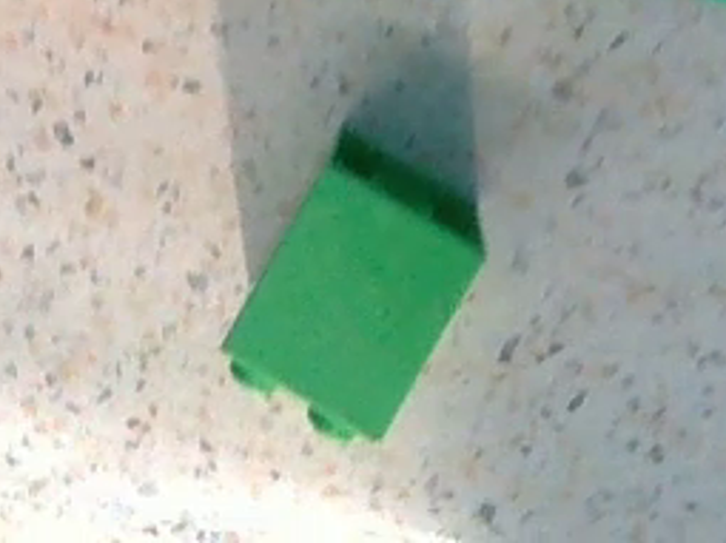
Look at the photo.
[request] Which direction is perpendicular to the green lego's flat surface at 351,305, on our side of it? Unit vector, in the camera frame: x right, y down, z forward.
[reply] (-0.05, 0.31, -0.95)
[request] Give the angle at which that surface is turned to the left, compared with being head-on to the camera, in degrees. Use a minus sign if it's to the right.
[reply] 3
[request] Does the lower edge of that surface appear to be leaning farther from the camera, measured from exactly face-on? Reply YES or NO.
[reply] YES
